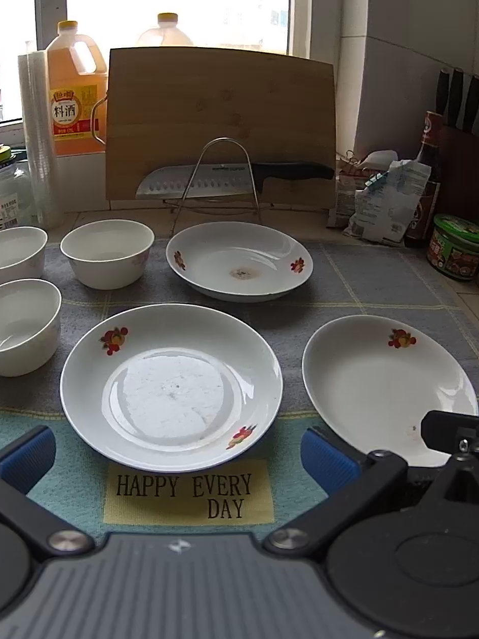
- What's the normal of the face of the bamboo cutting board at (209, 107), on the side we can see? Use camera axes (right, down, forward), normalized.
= (0.16, 0.29, -0.94)
